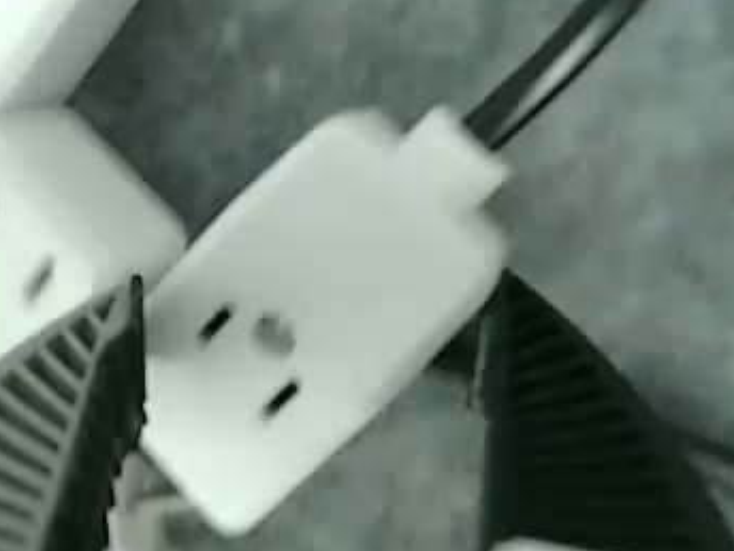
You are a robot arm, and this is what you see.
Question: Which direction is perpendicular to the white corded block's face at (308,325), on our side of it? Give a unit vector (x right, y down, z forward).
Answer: [-0.21, 0.19, -0.96]

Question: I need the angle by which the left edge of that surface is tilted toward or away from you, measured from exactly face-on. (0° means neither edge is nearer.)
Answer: 16 degrees away

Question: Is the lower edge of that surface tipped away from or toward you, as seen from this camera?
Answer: away

